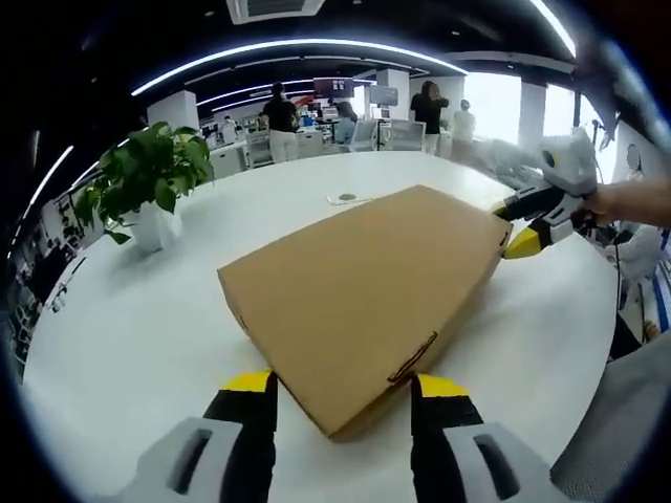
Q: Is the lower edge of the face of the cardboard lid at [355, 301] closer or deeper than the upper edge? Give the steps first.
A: Normal (right, down, forward): x=-0.04, y=-0.80, z=-0.60
Result: closer
